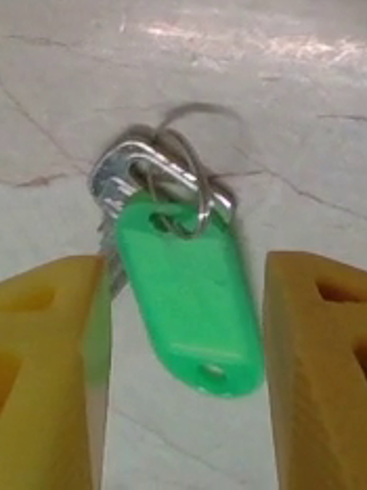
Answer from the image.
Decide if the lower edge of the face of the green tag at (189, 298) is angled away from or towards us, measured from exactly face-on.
Away from us

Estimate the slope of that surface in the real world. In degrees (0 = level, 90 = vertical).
5°

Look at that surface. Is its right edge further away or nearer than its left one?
Nearer

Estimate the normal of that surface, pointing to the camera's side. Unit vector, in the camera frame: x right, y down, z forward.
(-0.31, 0.70, -0.65)

